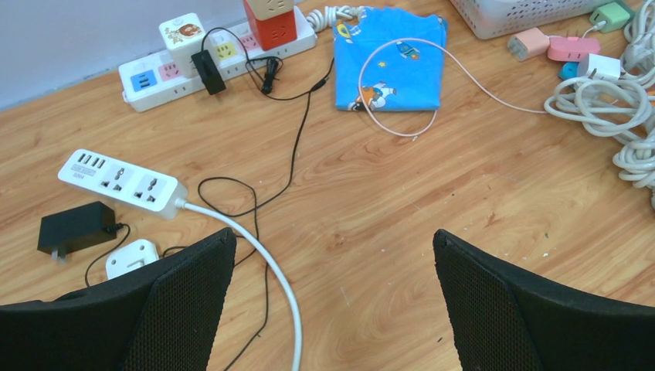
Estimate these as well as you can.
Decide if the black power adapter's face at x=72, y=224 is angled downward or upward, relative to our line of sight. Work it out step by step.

Normal (right, down, forward): (-0.05, -0.45, -0.89)
Result: Upward.

